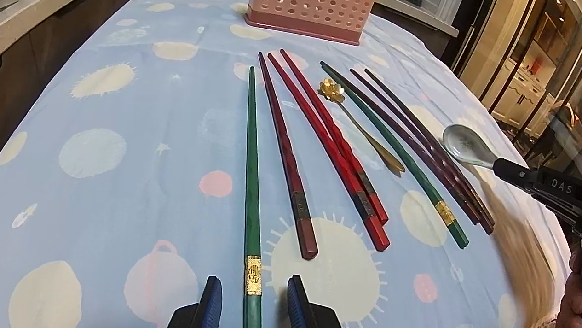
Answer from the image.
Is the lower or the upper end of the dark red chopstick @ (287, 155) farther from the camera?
the upper end
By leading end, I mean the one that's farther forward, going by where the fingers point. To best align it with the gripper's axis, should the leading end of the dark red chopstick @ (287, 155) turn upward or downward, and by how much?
turn it downward by 40 degrees
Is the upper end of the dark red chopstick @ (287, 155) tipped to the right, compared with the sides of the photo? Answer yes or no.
no
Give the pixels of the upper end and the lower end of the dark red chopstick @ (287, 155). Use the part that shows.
(259, 52) and (311, 259)
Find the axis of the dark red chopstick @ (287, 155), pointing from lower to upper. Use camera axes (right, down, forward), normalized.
x=-0.18, y=-0.71, z=0.68
